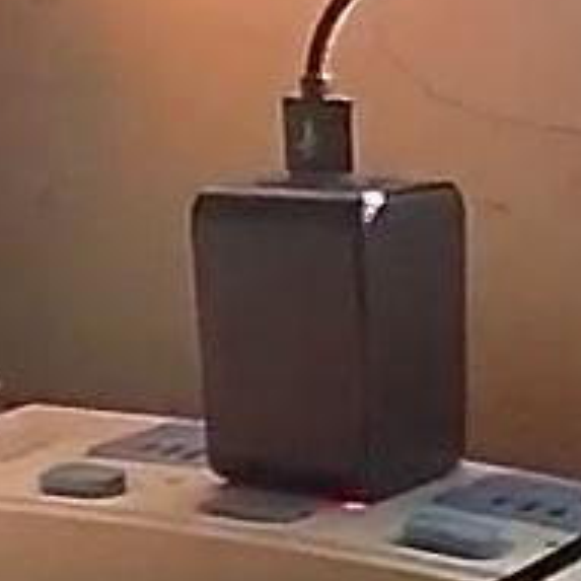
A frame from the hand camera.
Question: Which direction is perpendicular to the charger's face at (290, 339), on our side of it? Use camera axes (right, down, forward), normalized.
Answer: [-0.47, 0.20, -0.86]

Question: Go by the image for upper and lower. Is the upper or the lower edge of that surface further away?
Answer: lower

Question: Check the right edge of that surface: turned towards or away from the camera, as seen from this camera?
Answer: towards

